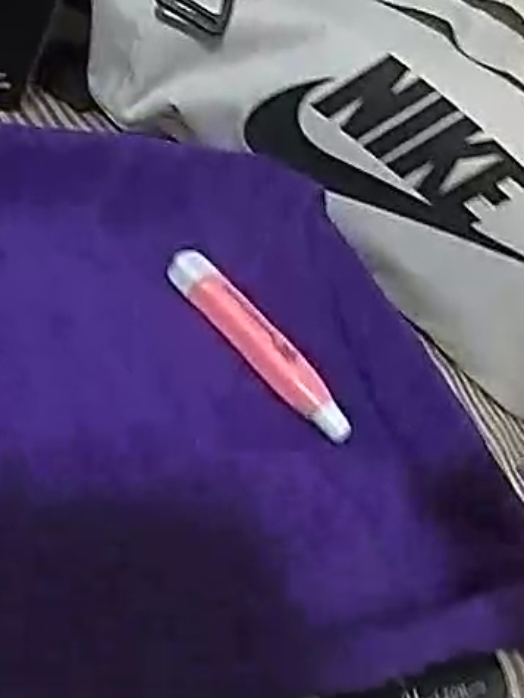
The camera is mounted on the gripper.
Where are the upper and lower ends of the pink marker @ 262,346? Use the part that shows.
174,256 and 346,438
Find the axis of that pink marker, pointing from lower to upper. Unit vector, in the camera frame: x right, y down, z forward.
[-0.68, -0.70, 0.21]
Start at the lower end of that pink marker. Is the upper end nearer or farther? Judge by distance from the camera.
Farther.
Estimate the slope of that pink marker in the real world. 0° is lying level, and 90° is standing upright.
1°.
